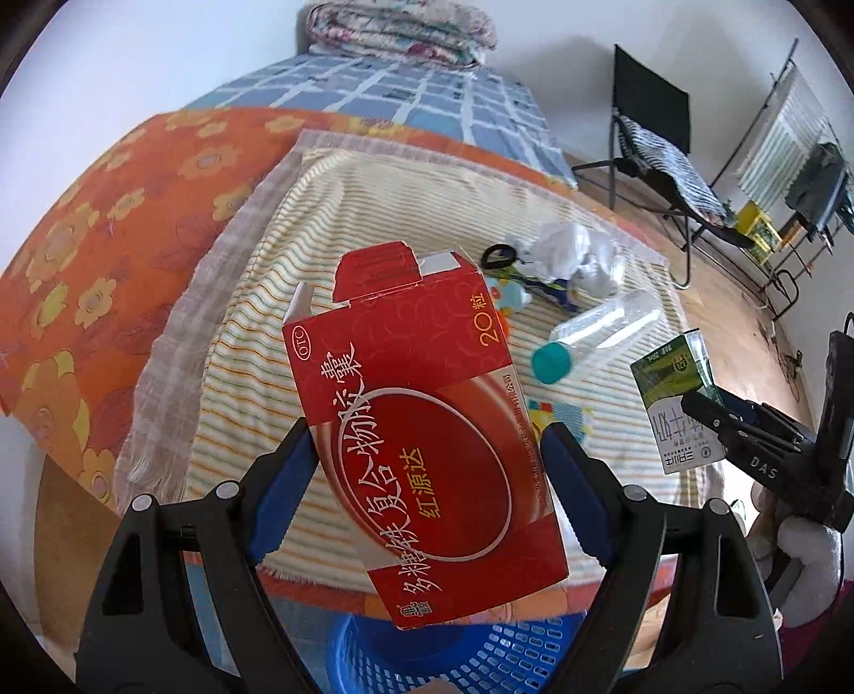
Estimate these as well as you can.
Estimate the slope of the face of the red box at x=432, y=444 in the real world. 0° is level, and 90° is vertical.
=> 27 deg
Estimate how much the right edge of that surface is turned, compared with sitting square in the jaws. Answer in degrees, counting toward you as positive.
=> -4
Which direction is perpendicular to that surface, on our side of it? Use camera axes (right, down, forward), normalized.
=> (0.07, -0.12, -0.99)
